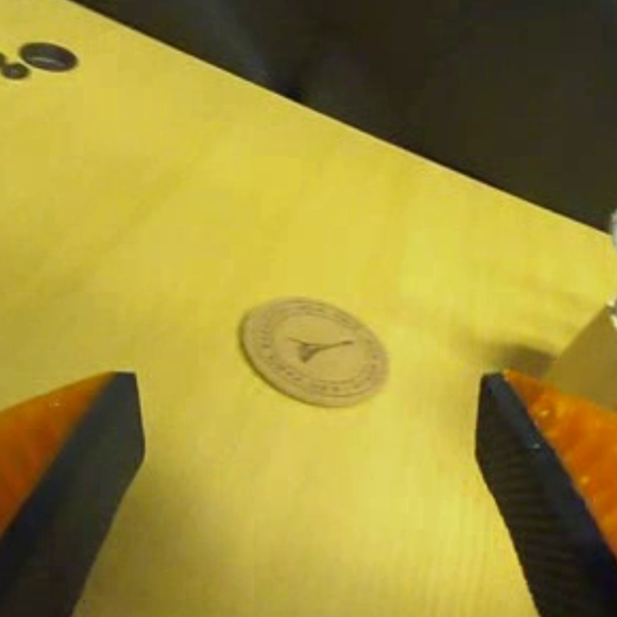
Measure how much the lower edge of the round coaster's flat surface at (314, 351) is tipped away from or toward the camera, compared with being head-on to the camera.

40° toward.

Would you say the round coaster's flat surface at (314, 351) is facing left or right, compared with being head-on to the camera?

Right.

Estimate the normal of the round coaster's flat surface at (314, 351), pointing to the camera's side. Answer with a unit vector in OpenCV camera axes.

x=0.38, y=-0.64, z=-0.67

